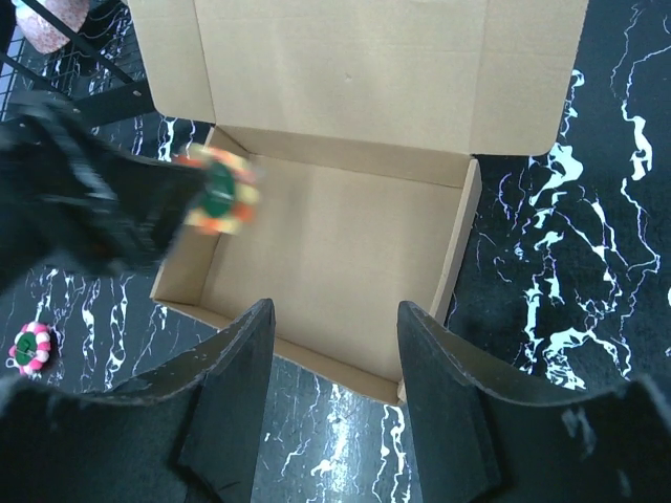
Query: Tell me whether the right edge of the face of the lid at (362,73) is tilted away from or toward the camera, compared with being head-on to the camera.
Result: toward the camera
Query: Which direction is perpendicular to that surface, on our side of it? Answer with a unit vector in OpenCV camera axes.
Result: [-0.50, 0.44, -0.74]
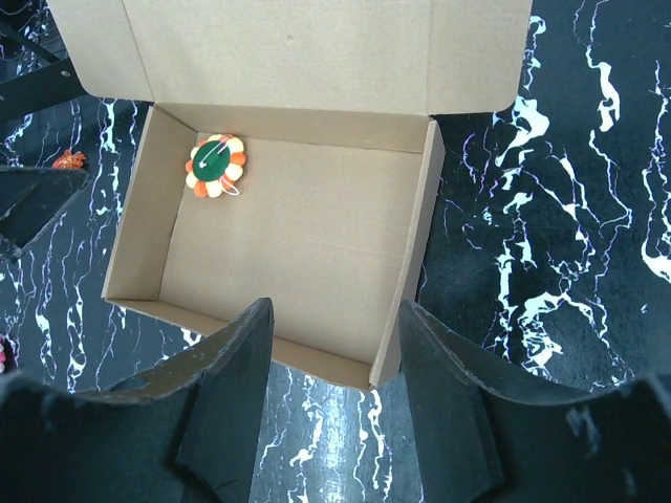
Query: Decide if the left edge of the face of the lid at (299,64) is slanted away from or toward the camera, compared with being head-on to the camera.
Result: away from the camera
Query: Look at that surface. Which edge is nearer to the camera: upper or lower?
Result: the upper edge
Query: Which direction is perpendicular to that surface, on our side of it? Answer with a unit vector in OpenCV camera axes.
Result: [-0.43, 0.52, -0.74]
